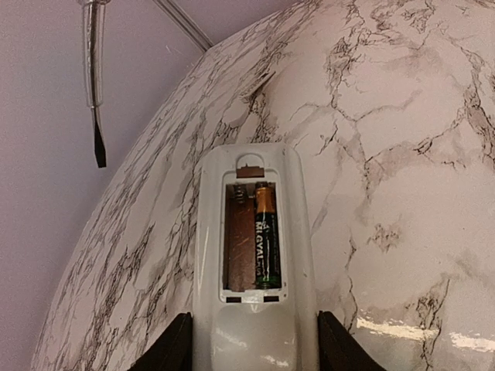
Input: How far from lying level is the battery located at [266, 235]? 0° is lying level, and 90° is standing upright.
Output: 9 degrees.
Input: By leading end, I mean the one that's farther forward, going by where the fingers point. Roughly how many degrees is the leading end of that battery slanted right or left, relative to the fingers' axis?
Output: 0 degrees.
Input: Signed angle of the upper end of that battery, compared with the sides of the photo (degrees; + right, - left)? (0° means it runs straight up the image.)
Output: -2
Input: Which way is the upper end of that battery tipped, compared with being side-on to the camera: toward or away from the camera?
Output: Away.
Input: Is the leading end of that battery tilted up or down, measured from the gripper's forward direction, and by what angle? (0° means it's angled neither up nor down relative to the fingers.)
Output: 36 degrees up.
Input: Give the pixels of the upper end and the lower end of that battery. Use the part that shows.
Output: [265, 182] and [268, 288]
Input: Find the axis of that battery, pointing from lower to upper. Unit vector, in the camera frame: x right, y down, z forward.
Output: (0.00, -0.86, 0.52)
